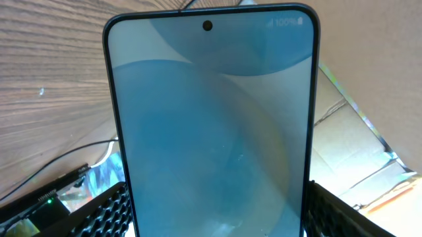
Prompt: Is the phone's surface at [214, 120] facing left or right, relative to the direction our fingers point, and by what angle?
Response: 3 degrees left.

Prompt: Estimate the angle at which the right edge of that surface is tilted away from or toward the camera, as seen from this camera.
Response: 2 degrees toward the camera.

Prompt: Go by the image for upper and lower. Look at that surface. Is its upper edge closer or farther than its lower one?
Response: Closer.

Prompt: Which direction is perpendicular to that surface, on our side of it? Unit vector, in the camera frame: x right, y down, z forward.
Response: x=-0.05, y=0.28, z=-0.96

